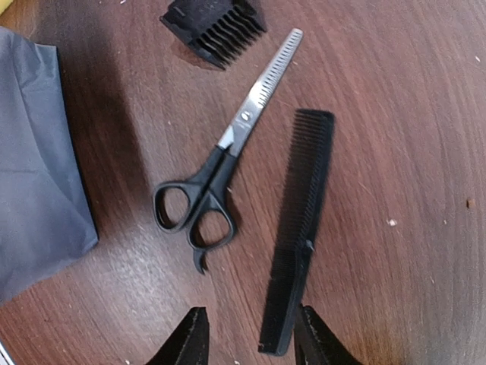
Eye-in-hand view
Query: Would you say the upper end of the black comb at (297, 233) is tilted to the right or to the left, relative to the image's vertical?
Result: To the right.
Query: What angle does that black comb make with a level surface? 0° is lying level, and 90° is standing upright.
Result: 0°.
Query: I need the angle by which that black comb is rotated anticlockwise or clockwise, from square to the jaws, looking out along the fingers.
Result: 10° clockwise.
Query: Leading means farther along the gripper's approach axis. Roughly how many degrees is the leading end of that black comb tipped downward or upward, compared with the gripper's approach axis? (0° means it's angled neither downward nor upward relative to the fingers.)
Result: 69° upward.
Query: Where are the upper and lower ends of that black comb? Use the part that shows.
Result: (314, 110) and (270, 354)
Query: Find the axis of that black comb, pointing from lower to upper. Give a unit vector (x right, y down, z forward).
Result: (0.14, -0.99, -0.05)
